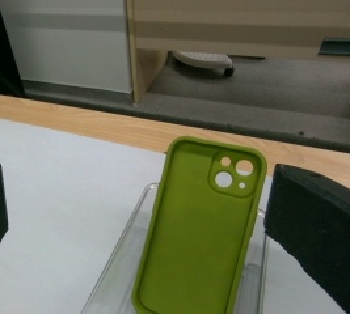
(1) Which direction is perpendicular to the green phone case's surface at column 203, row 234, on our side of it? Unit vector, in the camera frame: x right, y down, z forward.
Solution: [-0.12, -0.14, -0.98]
